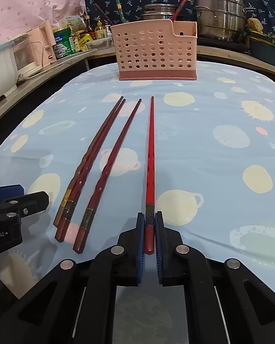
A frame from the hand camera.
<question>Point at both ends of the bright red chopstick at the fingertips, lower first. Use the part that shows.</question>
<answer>(149, 254) and (152, 96)</answer>
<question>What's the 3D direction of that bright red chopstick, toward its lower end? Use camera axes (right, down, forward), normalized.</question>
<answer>[-0.07, 0.75, -0.65]</answer>
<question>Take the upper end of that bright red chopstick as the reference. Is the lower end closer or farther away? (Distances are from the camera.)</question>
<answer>Closer</answer>
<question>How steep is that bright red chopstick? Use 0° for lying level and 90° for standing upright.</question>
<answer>2°</answer>
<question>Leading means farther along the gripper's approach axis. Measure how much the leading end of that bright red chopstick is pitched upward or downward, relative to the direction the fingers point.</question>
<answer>Up by 36°</answer>
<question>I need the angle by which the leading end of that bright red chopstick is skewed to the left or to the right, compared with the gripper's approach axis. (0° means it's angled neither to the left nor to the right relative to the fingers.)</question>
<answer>Right by 1°</answer>
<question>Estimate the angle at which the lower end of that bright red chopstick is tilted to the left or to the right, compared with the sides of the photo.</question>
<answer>Left by 1°</answer>
